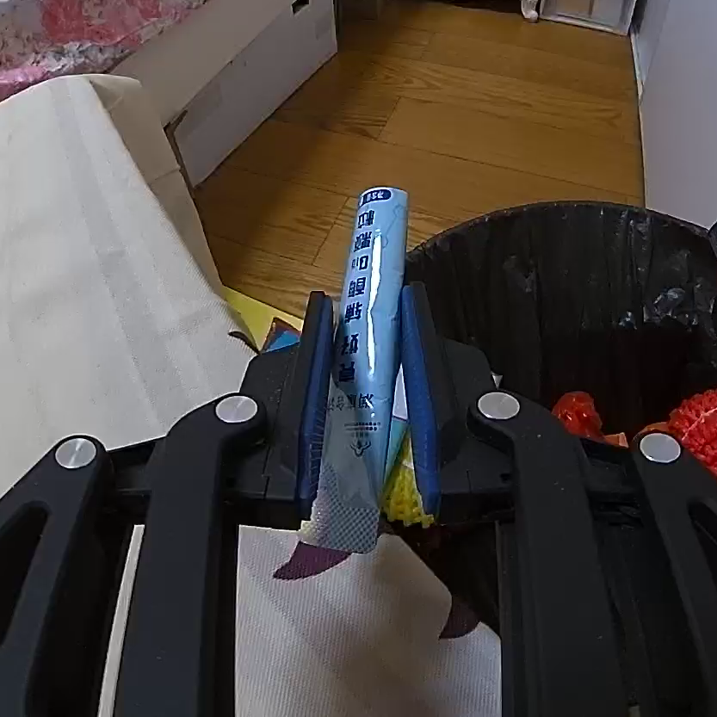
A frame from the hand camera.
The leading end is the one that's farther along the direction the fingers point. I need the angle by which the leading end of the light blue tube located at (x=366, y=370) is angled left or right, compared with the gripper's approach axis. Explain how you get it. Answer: Ends: upper (x=384, y=187); lower (x=347, y=551)
Axis, lower to upper (right, down, forward): (0.10, -0.92, 0.38)
Fingers: (0.00, -0.57, 0.82)
Result: 7° right
